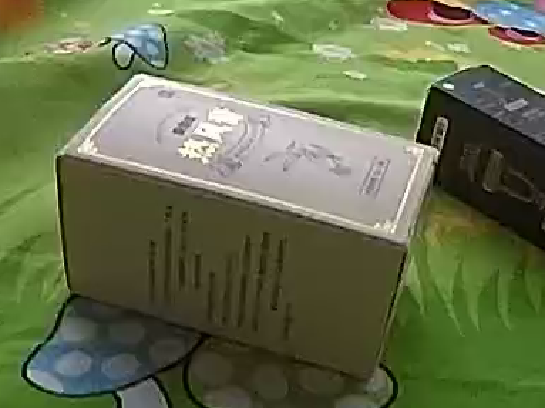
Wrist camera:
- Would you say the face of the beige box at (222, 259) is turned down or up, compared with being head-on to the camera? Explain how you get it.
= Normal (right, down, forward): [-0.30, 0.53, -0.80]
Result: Down.
